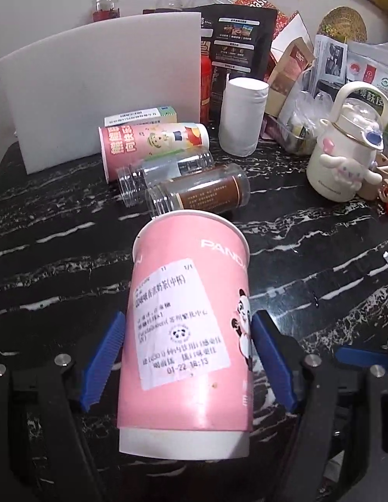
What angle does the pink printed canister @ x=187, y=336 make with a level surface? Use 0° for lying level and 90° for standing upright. 10 degrees
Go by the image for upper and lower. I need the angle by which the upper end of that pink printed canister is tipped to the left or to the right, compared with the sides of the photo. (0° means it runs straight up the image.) right by 3 degrees
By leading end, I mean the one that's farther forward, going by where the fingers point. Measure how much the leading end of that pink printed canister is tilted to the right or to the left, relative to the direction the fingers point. right by 4 degrees
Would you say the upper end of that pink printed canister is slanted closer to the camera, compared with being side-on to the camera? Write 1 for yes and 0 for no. 0
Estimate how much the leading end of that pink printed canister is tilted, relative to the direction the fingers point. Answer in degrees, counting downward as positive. -30
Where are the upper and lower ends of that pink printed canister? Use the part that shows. x=194, y=210 and x=180, y=460
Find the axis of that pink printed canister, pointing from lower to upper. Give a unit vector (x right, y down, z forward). (0.03, -0.73, 0.69)
